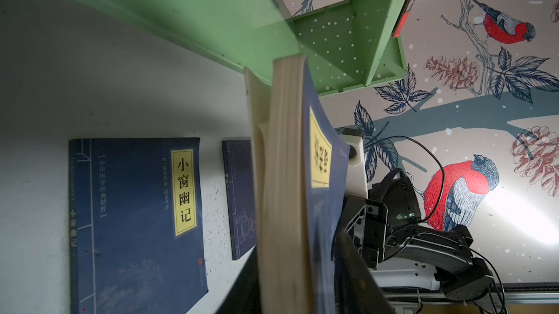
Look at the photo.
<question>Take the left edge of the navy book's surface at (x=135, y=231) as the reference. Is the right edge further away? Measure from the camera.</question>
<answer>Yes</answer>
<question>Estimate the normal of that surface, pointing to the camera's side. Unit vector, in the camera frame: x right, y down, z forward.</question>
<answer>(0.92, -0.12, -0.37)</answer>
